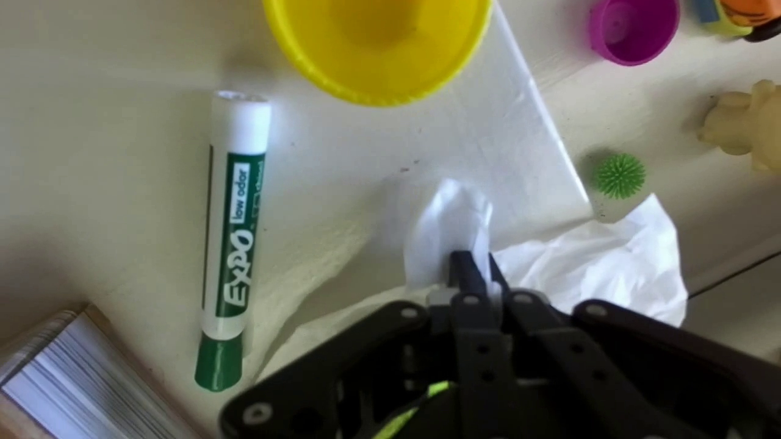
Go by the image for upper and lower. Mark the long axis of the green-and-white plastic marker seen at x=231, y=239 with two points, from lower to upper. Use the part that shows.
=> x=218, y=391 and x=244, y=94
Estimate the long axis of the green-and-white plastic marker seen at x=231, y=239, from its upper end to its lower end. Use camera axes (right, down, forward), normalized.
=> x=-0.21, y=0.90, z=0.38
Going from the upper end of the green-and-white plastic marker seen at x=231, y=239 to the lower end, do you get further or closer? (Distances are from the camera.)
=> Further
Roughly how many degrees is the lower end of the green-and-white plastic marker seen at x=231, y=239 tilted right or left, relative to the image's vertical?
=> 5 degrees left
